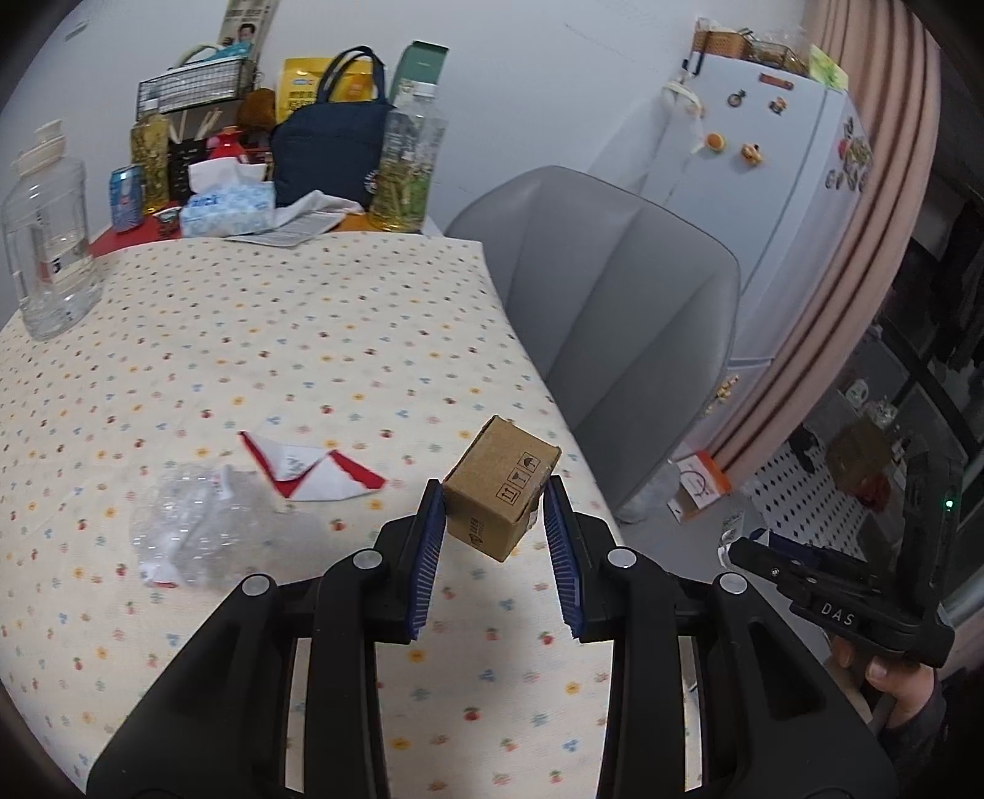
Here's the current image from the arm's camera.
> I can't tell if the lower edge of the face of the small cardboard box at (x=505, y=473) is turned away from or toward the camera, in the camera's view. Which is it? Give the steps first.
Normal (right, down, forward): x=0.15, y=-0.65, z=-0.74
Result: toward
